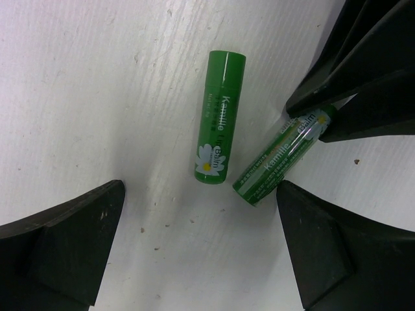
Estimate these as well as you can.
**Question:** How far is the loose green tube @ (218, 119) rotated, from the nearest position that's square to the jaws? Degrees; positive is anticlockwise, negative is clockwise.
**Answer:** -11

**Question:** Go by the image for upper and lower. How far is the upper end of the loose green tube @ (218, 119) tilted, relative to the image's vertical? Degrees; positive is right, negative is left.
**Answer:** 9

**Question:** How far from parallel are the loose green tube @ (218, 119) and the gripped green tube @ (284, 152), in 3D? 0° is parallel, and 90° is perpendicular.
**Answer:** 31°

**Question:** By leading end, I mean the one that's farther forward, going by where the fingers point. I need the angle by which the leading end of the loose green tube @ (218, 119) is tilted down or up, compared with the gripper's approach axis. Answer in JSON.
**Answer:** {"direction": "up", "degrees": 52}

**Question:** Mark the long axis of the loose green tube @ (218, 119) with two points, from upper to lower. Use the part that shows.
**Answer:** (228, 51) and (208, 183)

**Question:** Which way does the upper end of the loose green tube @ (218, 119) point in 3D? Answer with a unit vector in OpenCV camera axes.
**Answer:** (0.14, -0.97, -0.20)

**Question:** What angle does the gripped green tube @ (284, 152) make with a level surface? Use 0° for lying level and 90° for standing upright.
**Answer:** 1°

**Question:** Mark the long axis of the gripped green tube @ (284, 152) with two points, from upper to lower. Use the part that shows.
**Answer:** (329, 102) and (243, 197)

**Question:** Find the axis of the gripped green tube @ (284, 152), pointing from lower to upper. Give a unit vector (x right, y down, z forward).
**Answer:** (0.63, -0.76, -0.17)

